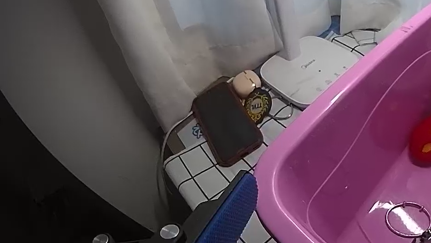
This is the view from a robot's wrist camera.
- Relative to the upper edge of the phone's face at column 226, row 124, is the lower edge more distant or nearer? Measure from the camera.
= Nearer
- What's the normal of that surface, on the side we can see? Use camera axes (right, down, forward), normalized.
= (-0.39, -0.59, -0.71)
